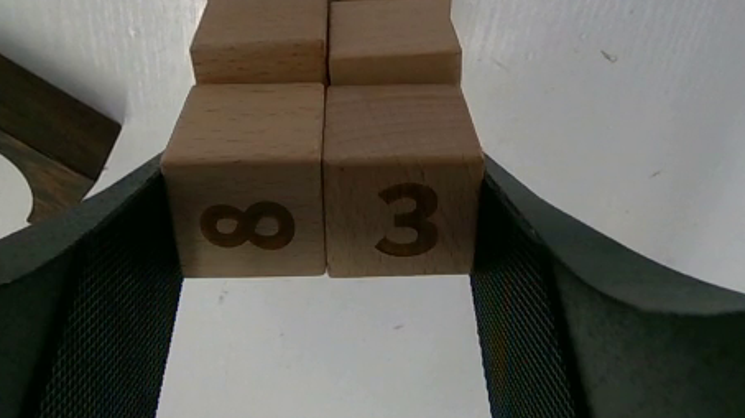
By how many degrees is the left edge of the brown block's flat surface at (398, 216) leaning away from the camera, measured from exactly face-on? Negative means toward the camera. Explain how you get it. Normal (right, down, forward): (0.03, 0.60, -0.80)
Result: -4
